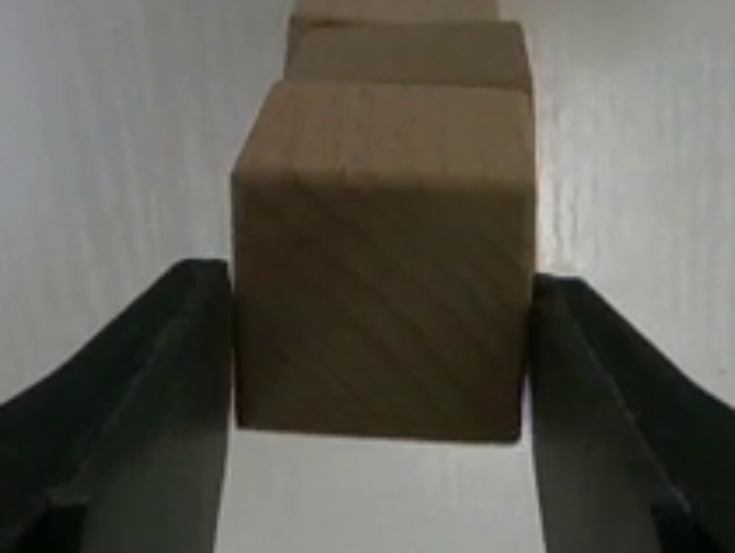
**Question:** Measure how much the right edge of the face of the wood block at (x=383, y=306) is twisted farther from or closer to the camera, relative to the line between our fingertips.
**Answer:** 5 degrees closer

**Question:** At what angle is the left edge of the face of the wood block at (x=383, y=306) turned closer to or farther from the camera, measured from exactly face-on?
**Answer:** 5 degrees farther

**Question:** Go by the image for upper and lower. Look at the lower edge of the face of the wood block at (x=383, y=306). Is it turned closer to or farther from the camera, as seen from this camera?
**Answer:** farther

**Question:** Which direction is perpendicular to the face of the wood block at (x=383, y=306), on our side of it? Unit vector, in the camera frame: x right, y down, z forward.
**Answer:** [-0.09, 0.40, -0.91]

